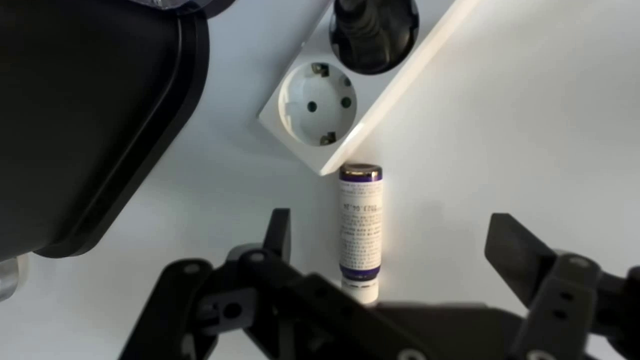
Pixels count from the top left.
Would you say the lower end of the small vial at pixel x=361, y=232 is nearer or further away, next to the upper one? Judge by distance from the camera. further away
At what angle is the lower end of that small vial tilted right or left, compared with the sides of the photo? 0 deg
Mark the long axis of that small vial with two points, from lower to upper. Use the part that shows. x=361, y=303 and x=362, y=164
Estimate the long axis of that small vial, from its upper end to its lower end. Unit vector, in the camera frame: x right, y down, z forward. x=0.02, y=0.97, z=0.22
